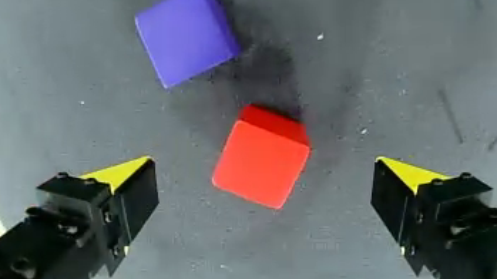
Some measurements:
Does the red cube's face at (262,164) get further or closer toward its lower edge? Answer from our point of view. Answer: Further.
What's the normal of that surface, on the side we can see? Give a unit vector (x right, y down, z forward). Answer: (-0.12, 0.30, -0.95)
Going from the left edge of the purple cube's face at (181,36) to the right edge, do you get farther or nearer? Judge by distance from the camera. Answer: Nearer.
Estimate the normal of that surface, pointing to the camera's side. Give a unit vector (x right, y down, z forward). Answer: (-0.10, 0.32, -0.94)
